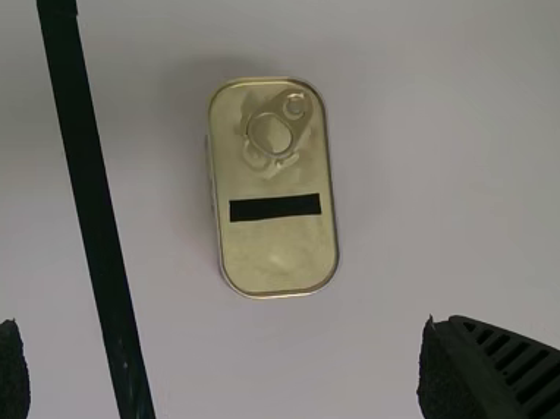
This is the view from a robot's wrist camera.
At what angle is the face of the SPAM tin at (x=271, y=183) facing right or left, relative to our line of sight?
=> 9 degrees right
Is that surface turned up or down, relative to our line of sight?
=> up
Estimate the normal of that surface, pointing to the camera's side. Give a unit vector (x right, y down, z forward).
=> [0.17, -0.13, -0.98]
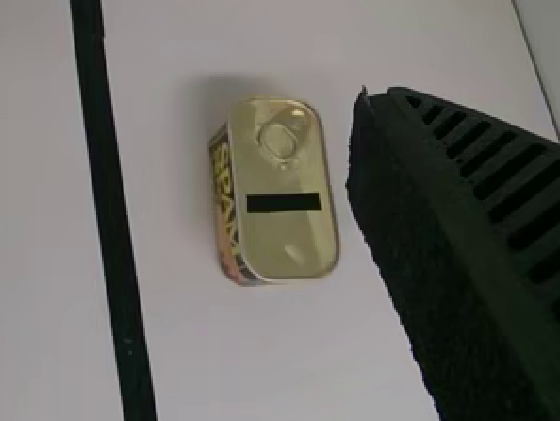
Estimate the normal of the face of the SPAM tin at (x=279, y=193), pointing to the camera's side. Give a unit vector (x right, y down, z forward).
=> [0.34, -0.18, -0.92]
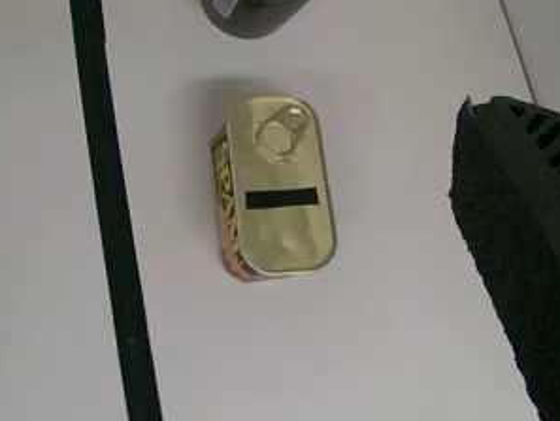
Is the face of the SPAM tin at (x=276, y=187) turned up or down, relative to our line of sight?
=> up
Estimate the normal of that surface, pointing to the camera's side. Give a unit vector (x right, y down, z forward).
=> [0.31, -0.20, -0.93]
